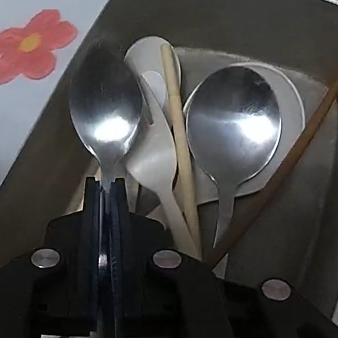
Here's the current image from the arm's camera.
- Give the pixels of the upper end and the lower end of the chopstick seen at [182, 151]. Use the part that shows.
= [165, 43] and [195, 258]
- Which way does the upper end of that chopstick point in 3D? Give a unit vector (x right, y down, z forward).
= (-0.13, -0.98, 0.18)
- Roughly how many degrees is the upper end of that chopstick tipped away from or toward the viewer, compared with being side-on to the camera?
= 14° away.
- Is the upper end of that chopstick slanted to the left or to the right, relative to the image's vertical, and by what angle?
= 8° left.
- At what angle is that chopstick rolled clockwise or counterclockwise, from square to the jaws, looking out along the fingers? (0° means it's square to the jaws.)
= 6° CCW.
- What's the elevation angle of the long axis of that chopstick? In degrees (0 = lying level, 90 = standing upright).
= 12°.
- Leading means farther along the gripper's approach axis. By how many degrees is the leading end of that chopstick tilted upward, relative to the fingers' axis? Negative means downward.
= 53
